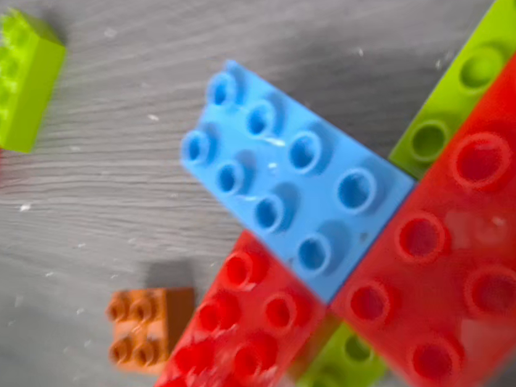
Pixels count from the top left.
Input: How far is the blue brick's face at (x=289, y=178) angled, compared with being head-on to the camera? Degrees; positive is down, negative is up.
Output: -15
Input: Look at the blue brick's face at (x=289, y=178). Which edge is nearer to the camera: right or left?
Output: the right edge
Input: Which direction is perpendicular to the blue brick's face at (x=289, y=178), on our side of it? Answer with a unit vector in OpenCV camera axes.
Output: [-0.56, -0.19, -0.81]
